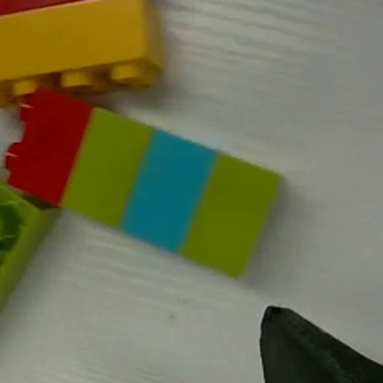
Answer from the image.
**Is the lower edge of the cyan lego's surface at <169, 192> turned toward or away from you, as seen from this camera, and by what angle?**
away by 3 degrees

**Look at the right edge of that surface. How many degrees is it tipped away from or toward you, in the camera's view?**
toward by 10 degrees

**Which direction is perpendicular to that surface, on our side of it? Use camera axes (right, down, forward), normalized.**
[-0.14, 0.04, -0.99]

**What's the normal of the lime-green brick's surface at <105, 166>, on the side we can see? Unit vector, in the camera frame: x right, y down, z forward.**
[-0.15, 0.03, -0.99]

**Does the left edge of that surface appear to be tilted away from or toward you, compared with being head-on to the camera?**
away

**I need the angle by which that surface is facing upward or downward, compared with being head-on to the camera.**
0 degrees

